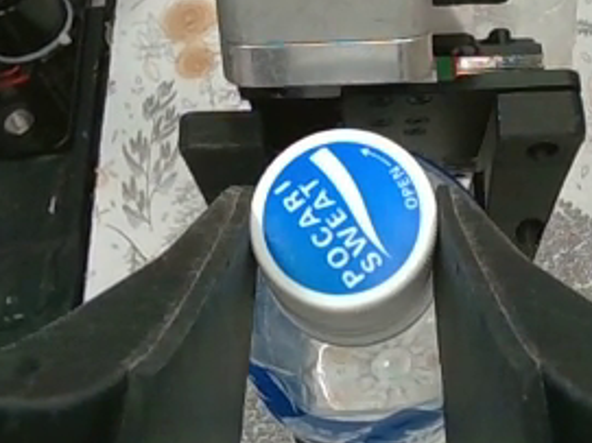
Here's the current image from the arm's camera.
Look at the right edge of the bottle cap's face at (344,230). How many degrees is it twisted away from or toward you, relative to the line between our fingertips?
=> Toward me by 2°.
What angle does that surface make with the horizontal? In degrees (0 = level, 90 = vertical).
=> 14°.
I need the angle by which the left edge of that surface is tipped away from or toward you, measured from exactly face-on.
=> Away from me by 3°.
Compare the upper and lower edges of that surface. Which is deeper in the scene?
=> The upper edge.
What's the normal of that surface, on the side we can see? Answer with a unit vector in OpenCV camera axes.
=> (-0.10, -0.25, -0.96)
